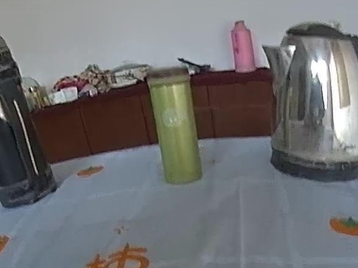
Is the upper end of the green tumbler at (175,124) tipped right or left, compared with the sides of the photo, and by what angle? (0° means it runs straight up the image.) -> left by 8 degrees
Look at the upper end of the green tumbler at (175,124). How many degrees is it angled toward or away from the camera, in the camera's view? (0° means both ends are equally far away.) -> toward the camera by 13 degrees
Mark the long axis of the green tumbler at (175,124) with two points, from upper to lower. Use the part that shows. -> (167,67) and (184,183)
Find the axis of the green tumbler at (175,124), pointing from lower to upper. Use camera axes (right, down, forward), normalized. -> x=-0.13, y=-0.96, z=-0.25
